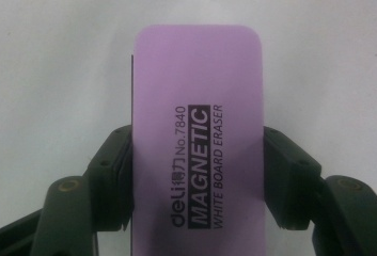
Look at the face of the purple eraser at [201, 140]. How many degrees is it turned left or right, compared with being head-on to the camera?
right by 9°
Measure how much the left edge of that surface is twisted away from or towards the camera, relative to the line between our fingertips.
towards the camera by 2°
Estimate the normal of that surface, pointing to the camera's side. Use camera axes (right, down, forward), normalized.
[0.11, -0.01, -0.99]
